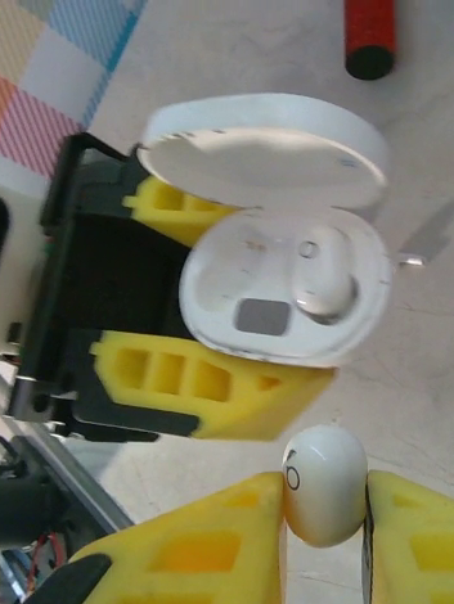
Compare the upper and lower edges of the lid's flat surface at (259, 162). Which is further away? Lower
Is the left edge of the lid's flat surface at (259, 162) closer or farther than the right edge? Farther
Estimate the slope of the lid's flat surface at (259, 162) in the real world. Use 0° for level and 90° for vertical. 89 degrees
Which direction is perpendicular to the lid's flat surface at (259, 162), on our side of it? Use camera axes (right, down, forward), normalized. x=-0.20, y=0.97, z=-0.15
